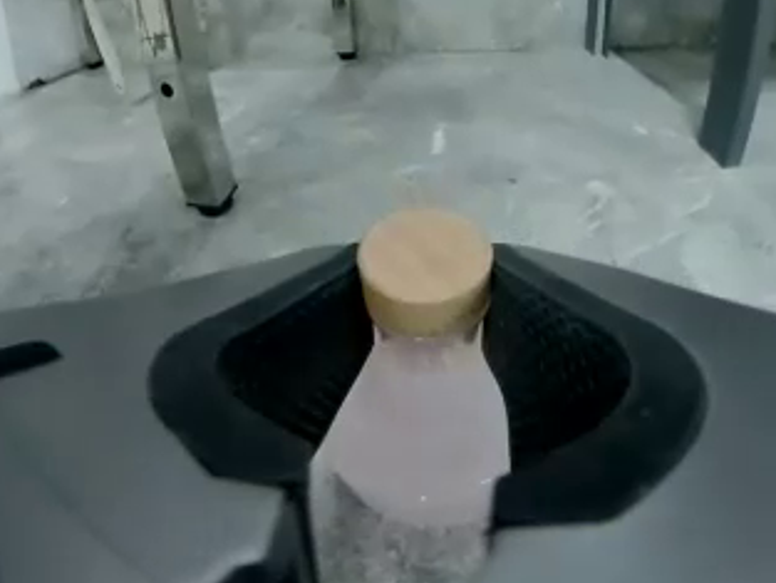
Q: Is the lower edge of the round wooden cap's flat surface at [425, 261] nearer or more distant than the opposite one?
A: Nearer.
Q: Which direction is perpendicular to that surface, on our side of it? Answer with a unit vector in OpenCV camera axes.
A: [-0.09, -0.39, -0.91]
